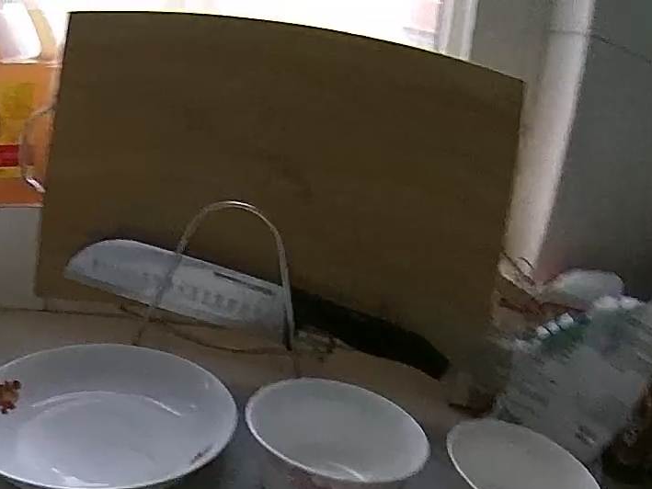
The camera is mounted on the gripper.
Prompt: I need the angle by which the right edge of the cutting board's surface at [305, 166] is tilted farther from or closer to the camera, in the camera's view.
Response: farther by 1 degree

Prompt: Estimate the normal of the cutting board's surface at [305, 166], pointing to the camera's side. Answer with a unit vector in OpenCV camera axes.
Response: x=0.05, y=-0.04, z=-1.00

